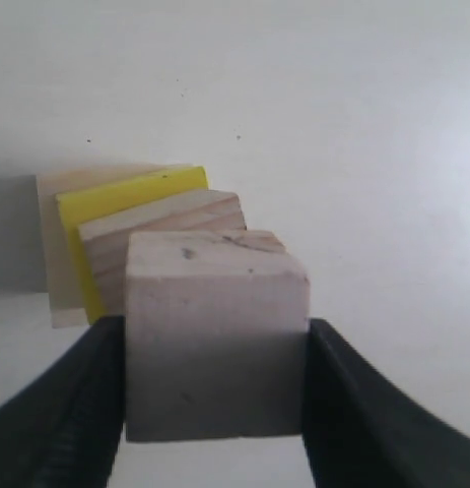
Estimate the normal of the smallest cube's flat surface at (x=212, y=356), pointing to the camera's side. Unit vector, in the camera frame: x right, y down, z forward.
[0.12, 0.12, -0.99]
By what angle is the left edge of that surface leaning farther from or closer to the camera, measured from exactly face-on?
Closer to the camera by 5 degrees.
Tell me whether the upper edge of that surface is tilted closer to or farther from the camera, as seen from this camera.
Closer to the camera.
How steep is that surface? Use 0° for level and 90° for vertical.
13 degrees.
